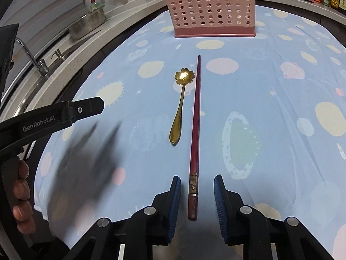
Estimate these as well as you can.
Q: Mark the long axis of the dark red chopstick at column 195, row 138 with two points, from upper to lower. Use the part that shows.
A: column 199, row 55 and column 192, row 220
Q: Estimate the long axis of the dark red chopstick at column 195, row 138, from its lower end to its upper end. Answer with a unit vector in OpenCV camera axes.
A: x=0.12, y=-0.82, z=0.56
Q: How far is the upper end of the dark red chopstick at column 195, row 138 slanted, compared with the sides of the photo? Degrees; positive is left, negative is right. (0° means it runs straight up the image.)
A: -3
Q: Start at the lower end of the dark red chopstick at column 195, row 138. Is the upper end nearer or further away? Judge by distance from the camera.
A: further away
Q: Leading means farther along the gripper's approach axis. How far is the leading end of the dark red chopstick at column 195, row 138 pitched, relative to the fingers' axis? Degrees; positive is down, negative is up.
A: -45
